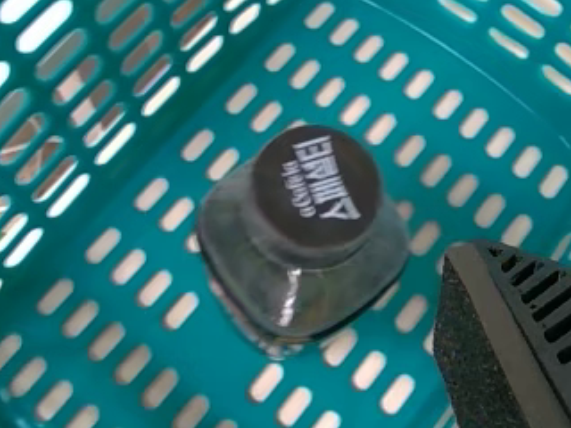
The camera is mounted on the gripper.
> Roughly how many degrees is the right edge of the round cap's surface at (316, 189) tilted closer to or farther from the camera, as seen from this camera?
6° farther from the camera
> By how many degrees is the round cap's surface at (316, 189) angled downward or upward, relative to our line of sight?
20° upward
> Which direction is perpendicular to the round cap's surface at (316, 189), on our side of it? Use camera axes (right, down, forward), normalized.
x=0.05, y=-0.31, z=-0.95
